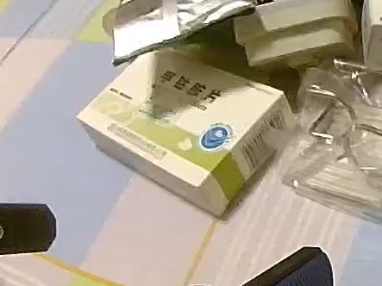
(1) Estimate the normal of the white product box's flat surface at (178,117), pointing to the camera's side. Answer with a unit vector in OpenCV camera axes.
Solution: [-0.40, -0.66, -0.64]
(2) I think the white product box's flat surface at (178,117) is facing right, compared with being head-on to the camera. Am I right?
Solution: No
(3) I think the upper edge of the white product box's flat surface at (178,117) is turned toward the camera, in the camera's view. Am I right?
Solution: No
